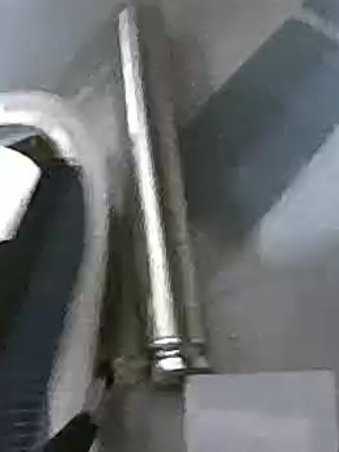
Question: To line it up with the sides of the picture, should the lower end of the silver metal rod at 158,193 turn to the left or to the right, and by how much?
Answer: Turn it to the left by 7 degrees.

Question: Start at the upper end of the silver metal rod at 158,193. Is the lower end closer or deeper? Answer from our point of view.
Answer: Closer.

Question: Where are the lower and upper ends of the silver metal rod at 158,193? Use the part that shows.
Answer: 184,380 and 135,5

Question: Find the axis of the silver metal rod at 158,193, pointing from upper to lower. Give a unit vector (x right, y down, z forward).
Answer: (0.12, 0.91, -0.40)

